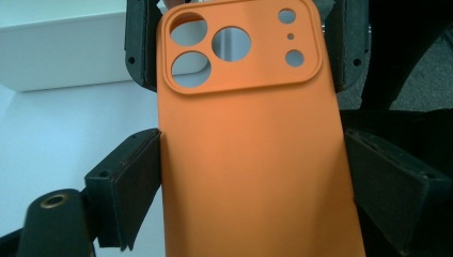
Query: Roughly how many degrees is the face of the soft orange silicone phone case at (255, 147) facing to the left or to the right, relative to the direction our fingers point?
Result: 2° to the left
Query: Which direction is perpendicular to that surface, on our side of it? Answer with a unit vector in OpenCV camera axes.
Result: (-0.04, -0.21, -0.98)
